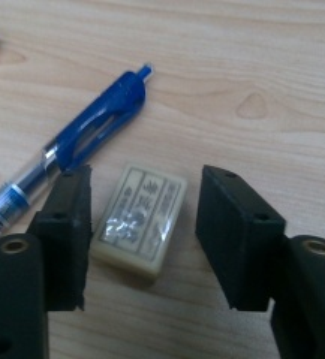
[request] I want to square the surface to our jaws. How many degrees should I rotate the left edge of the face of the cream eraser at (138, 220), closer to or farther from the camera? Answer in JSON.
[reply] {"turn": "closer", "degrees": 1}
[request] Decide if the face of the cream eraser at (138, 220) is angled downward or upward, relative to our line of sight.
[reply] Up.
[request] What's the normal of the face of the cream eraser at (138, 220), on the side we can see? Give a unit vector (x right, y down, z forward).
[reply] x=0.12, y=-0.50, z=-0.86
